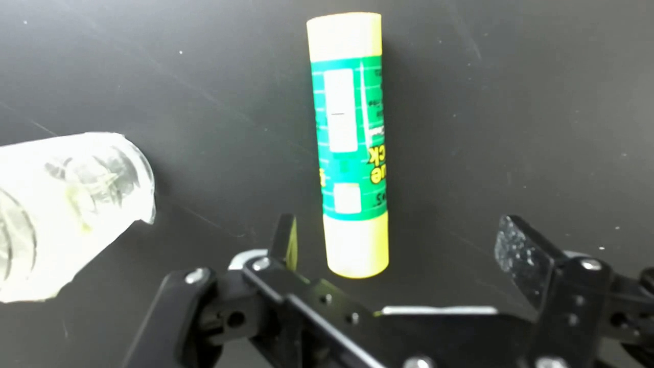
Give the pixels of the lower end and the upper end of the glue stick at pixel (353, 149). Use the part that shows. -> (363, 277) and (341, 13)
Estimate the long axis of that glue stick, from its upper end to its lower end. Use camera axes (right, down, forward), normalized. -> [0.10, 0.95, 0.29]
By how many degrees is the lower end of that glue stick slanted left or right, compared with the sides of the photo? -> right by 5 degrees
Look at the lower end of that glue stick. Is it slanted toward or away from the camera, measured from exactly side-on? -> away
